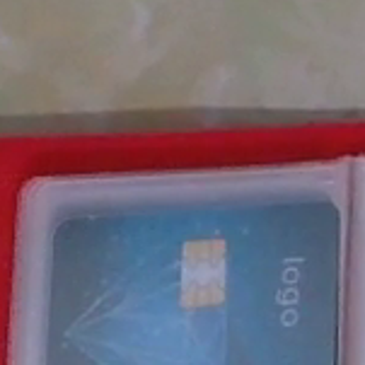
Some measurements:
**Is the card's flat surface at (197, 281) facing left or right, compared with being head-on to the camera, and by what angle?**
23° right.

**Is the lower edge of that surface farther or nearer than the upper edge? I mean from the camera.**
Farther.

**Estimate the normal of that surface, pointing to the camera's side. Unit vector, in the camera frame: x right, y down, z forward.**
(0.37, 0.22, -0.90)

